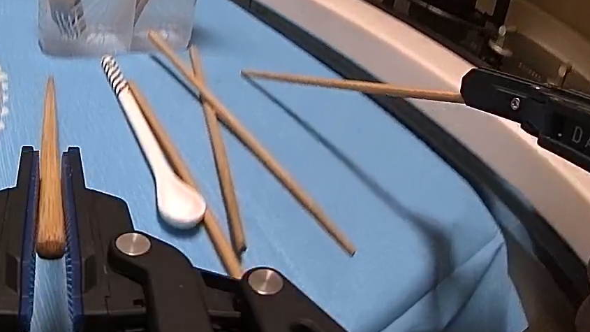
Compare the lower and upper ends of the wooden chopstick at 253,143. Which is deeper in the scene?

upper

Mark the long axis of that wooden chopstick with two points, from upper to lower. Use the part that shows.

146,35 and 352,255

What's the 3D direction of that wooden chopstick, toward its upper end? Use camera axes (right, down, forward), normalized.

[-0.65, -0.65, 0.40]

